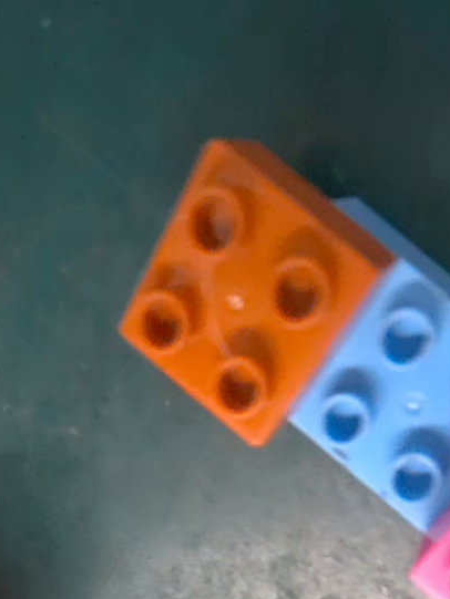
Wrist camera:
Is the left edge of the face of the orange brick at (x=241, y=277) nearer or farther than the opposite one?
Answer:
farther
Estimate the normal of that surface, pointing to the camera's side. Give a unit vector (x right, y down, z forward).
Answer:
x=-0.30, y=0.04, z=-0.95
